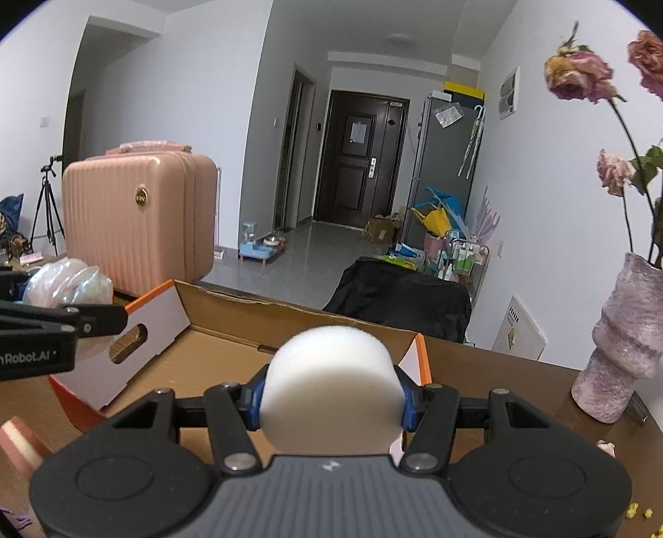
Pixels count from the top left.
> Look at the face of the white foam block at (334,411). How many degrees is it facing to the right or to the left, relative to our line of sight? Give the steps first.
Normal (right, down, forward): x=0.07, y=0.19, z=-0.98
Result: 6 deg right.
